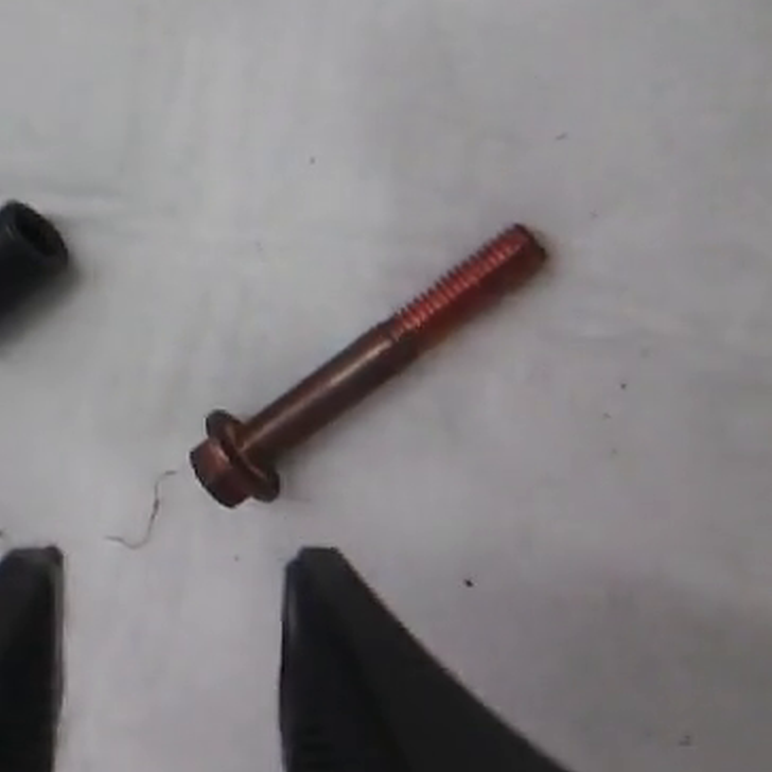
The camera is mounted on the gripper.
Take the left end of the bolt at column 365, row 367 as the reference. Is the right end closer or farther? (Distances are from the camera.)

closer

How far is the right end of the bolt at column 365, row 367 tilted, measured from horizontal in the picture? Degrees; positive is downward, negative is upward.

-37

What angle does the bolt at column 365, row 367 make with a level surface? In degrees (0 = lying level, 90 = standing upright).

2°

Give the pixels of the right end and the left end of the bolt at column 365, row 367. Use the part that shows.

column 535, row 237 and column 206, row 489

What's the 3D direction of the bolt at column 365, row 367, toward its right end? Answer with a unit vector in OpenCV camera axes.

(0.77, -0.60, -0.22)

